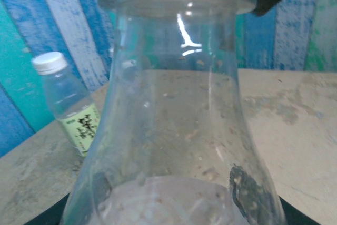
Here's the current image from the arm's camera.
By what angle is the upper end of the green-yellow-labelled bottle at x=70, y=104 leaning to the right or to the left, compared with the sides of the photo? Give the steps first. Ends: upper x=47, y=52; lower x=92, y=152
Result: left by 25 degrees
